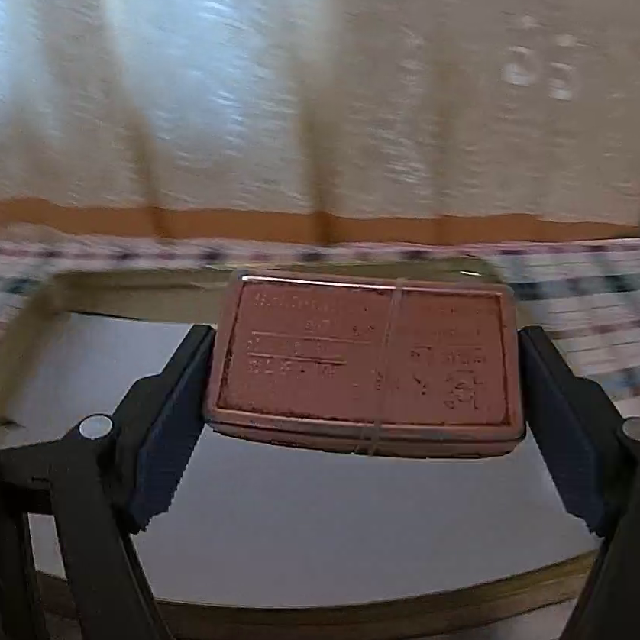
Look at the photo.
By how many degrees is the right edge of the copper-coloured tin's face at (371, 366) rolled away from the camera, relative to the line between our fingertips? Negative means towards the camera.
1
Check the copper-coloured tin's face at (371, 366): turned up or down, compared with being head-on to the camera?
up
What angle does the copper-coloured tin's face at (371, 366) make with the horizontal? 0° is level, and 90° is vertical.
24°
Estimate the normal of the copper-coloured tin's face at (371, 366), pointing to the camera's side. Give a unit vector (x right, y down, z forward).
(-0.06, -0.48, -0.88)
